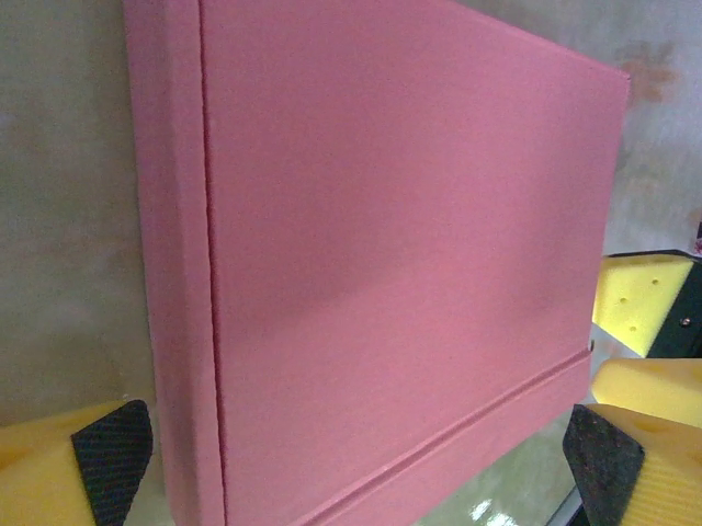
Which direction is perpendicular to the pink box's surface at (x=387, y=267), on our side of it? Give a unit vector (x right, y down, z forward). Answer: x=0.62, y=0.17, z=-0.77
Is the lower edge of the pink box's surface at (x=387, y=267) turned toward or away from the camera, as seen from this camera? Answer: Away
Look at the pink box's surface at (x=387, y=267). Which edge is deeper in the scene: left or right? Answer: Right
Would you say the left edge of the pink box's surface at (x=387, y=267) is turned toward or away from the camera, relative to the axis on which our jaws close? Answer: Toward
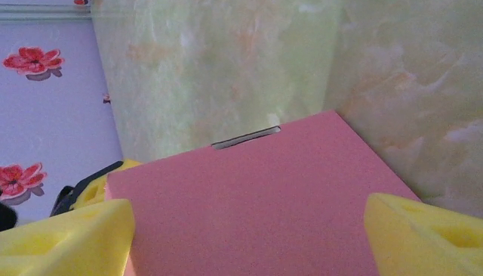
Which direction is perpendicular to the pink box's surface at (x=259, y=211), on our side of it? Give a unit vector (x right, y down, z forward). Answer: x=0.14, y=-0.76, z=-0.64
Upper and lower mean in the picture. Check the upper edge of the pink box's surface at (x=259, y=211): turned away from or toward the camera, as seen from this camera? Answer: Away
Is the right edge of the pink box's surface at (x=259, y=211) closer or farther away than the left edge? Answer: Farther away
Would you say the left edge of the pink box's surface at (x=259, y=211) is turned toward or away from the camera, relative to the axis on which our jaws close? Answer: Toward
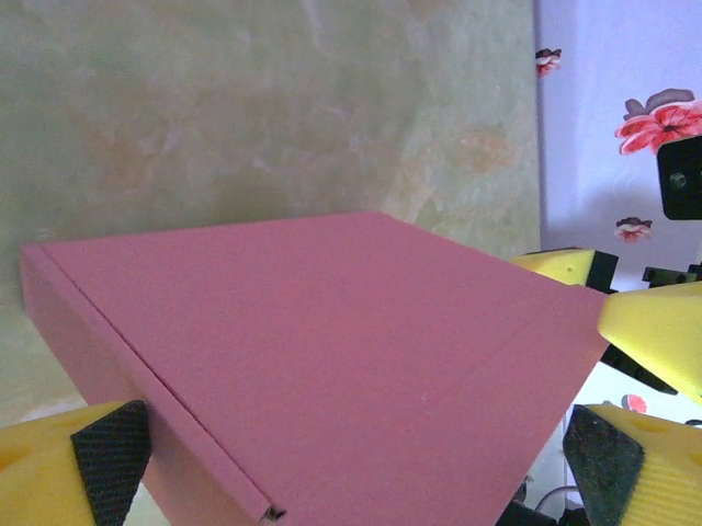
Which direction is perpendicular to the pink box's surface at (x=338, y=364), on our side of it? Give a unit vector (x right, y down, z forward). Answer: x=0.20, y=-0.91, z=-0.37
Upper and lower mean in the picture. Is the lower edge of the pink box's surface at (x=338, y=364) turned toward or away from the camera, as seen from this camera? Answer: Toward
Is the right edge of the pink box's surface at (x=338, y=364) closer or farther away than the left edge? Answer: Farther away
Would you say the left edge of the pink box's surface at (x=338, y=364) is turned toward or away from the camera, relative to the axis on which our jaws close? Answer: Toward
